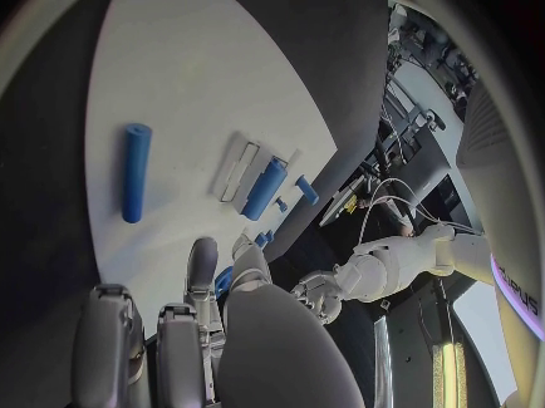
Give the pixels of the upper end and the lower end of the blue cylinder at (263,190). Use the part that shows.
(280,162) and (247,218)
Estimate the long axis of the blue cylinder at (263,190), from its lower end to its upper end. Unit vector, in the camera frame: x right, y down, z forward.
(0.57, -0.71, -0.42)
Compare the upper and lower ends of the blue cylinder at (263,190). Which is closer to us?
Upper
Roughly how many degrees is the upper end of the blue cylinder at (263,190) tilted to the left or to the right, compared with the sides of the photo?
31° right
